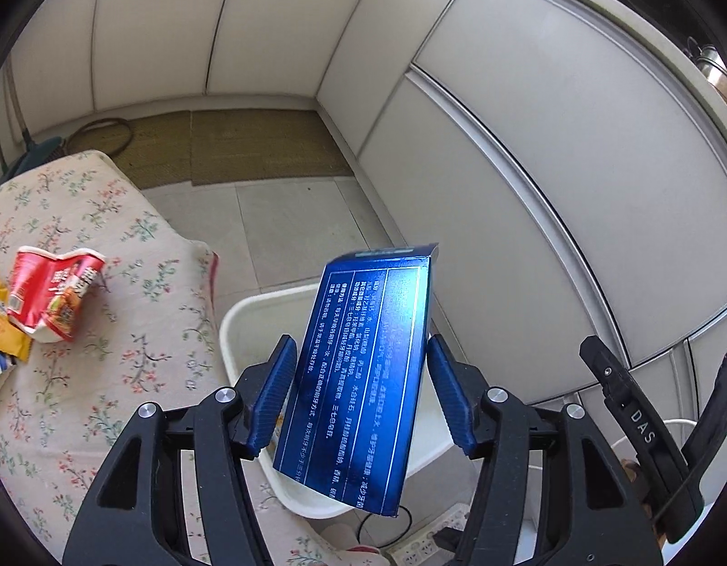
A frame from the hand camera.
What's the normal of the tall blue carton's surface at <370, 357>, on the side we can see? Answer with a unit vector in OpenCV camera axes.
[-0.37, -0.54, -0.75]
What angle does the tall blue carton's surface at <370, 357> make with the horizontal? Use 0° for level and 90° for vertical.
46 deg
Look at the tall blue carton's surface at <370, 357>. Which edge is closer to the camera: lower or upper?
The lower edge
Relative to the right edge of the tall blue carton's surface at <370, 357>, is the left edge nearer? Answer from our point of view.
No
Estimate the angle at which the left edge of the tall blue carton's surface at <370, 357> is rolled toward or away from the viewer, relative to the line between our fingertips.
22 deg away from the viewer
